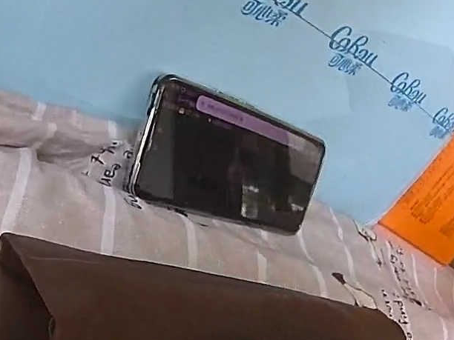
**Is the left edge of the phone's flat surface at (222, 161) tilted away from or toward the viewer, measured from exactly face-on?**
Toward

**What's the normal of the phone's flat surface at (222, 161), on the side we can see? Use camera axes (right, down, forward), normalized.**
x=0.66, y=0.19, z=-0.73

